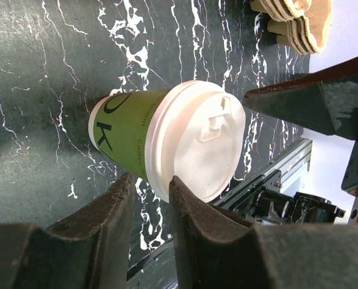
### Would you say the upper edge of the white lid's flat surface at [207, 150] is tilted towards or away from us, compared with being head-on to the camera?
Towards us.

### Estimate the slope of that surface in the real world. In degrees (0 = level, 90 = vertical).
3 degrees.

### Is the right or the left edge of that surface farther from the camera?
The right edge.

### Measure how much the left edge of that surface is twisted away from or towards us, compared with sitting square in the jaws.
41 degrees towards us.

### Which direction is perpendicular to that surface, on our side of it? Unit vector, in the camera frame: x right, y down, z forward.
[0.72, 0.25, -0.64]

